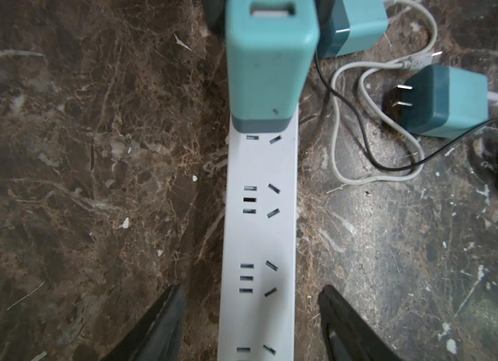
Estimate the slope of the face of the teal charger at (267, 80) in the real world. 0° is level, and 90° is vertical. 76°
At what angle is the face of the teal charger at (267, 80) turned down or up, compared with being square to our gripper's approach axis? down by 44°
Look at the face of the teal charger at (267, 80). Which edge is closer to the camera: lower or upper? the upper edge
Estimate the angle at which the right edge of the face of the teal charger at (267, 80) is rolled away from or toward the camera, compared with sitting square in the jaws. 0°
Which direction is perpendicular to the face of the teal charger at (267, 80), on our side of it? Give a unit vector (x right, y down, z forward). (0.00, 0.94, -0.33)
